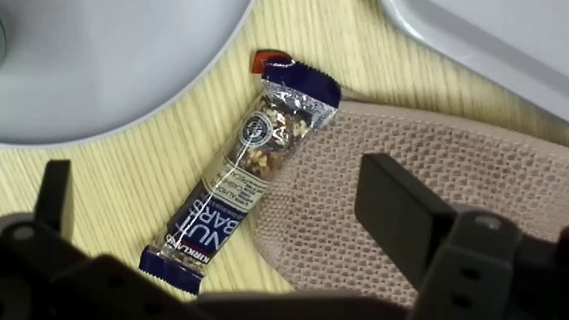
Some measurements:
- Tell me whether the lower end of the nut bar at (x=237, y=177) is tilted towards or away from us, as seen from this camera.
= away from us
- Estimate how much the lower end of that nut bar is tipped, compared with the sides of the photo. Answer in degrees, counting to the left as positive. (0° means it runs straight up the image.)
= 37
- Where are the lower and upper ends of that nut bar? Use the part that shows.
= (x=159, y=283) and (x=317, y=69)
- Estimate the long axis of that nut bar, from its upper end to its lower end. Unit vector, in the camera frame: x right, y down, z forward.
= [-0.58, 0.78, 0.25]
